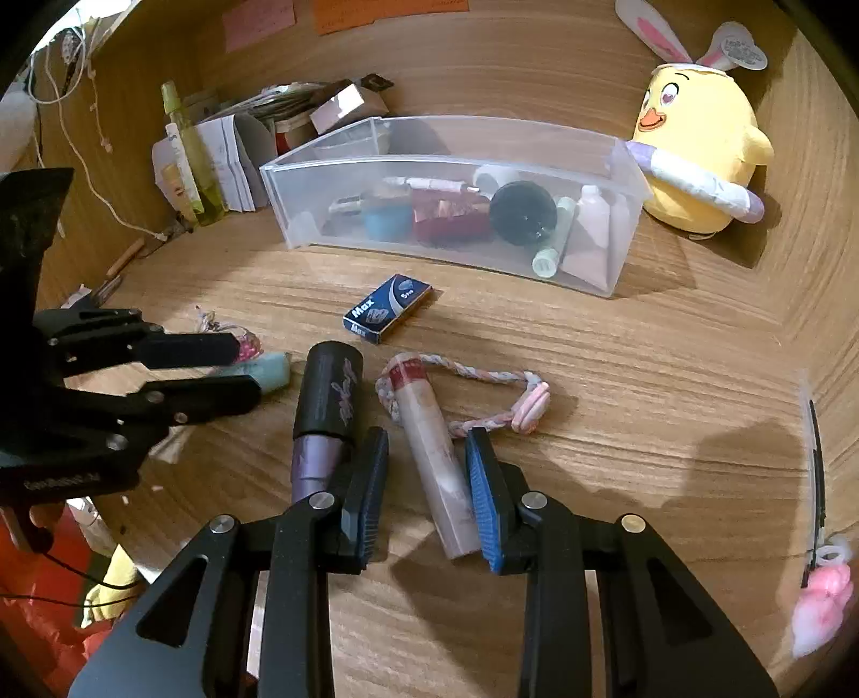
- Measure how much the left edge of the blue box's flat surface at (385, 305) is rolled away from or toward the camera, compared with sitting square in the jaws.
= Away from the camera by 5 degrees.
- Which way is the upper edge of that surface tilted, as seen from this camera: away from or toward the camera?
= Away from the camera.
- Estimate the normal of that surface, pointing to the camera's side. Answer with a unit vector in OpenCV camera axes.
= (-0.06, -0.67, -0.74)
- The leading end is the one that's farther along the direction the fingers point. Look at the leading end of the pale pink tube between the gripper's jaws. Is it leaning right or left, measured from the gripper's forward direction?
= Left.
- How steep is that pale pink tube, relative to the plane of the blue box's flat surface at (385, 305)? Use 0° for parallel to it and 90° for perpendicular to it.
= 5 degrees.
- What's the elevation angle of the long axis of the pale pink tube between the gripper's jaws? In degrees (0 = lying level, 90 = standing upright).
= 5 degrees.
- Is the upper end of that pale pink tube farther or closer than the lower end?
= Farther.
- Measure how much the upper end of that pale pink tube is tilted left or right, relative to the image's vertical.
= Left by 18 degrees.
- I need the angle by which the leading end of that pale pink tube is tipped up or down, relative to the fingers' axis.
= Up by 38 degrees.
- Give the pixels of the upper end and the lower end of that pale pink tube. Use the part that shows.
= (401, 353) and (467, 554)
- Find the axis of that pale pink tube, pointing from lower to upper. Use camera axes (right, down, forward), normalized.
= (-0.29, -0.76, 0.59)
